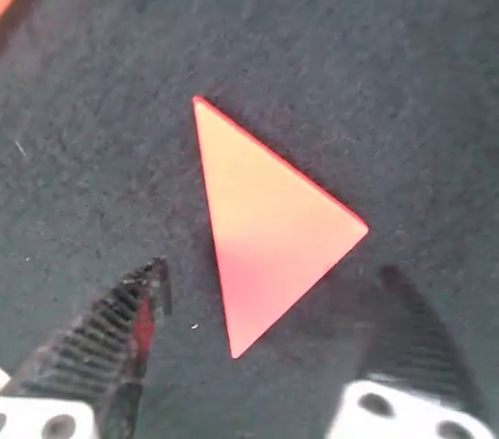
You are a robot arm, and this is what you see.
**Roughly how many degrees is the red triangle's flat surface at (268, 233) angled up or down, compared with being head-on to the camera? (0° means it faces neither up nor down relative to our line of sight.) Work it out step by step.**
Normal (right, down, forward): x=0.13, y=0.43, z=-0.89
Result: Down by 28°.

